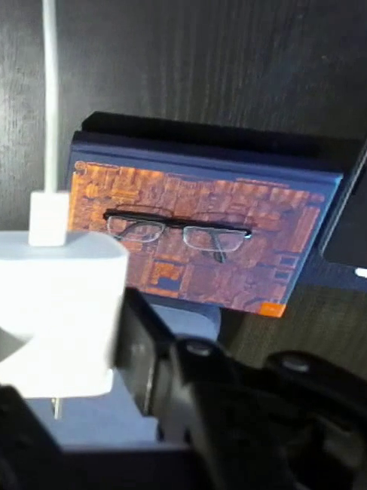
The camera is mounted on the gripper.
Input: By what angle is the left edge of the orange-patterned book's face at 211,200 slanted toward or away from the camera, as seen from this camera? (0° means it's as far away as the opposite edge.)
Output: 6° toward
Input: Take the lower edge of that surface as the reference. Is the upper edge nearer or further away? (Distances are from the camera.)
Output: nearer
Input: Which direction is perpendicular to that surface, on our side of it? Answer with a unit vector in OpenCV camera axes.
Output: [0.06, 0.46, -0.88]
